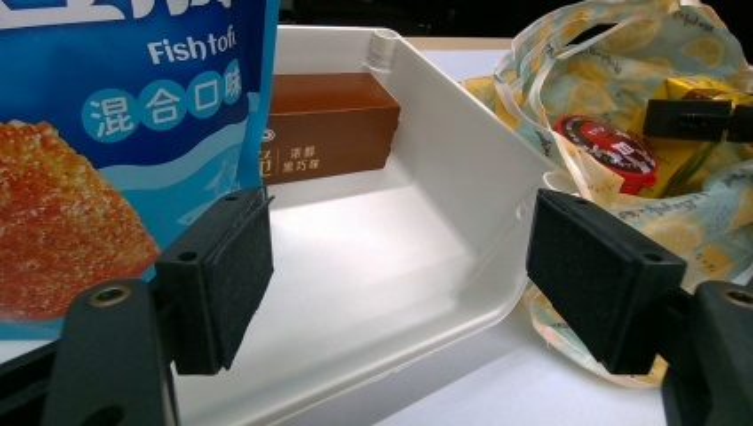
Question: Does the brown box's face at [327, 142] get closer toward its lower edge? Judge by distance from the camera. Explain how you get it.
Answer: Normal (right, down, forward): x=0.47, y=0.67, z=-0.58
Result: No.

